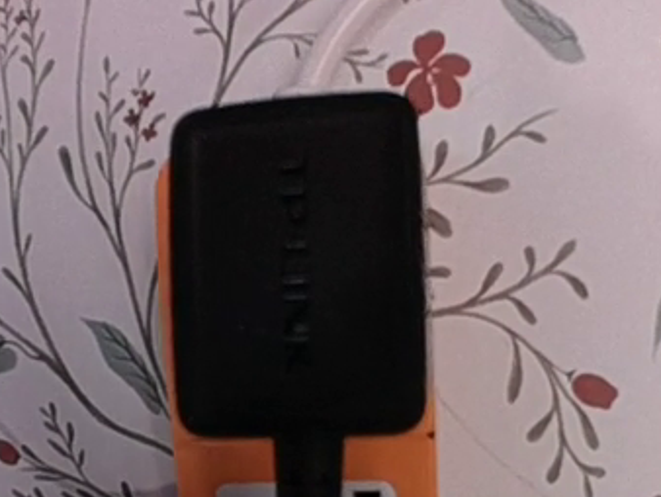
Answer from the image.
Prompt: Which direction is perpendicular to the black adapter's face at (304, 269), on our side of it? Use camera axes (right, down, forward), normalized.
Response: (-0.09, -0.03, -1.00)

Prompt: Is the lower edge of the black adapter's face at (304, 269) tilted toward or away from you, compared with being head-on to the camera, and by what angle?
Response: 0 deg

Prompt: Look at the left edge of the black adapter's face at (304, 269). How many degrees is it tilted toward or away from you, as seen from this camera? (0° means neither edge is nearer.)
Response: 7 deg away

